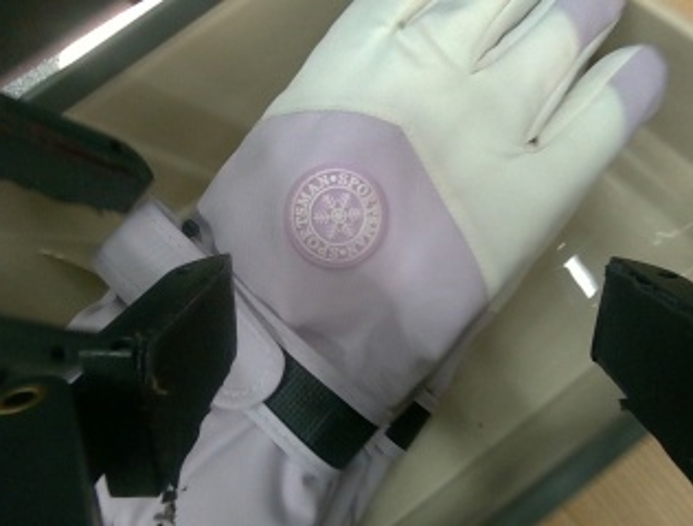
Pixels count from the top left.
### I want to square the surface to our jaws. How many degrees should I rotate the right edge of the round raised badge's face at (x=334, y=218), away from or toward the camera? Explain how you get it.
Normal (right, down, forward): [0.02, -0.01, -1.00]
Line between the fingertips: [1.00, 0.01, -0.04]
Result: Turn it toward the camera by 3 degrees

